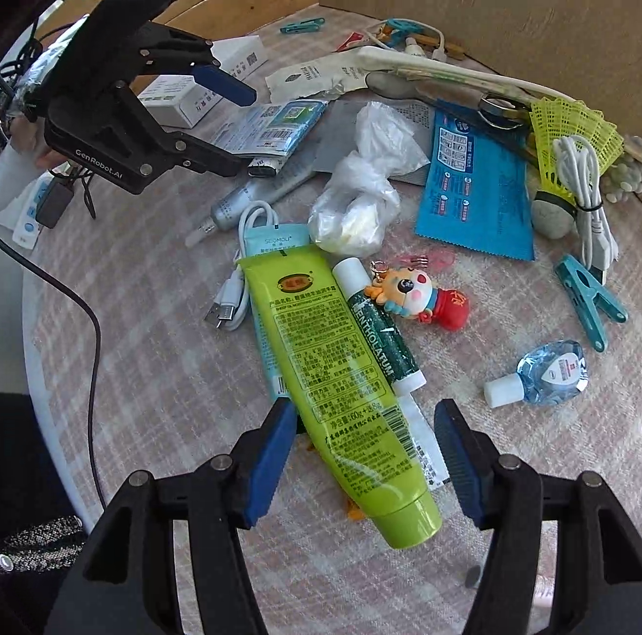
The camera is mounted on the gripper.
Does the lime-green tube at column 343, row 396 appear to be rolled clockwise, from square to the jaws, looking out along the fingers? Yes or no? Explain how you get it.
Ends: upper column 275, row 243; lower column 421, row 542
Axis, lower to upper (right, down, forward): (-0.39, -0.83, 0.40)
Fingers: (0.14, -0.23, 0.96)
Result: no
